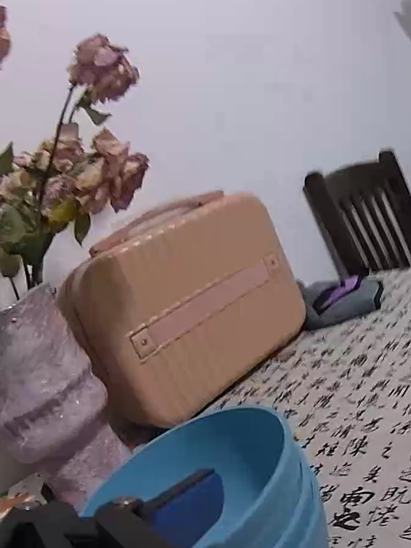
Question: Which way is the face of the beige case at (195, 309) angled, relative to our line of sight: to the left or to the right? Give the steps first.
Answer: Normal (right, down, forward): (0.53, -0.15, -0.83)
Result: To the right

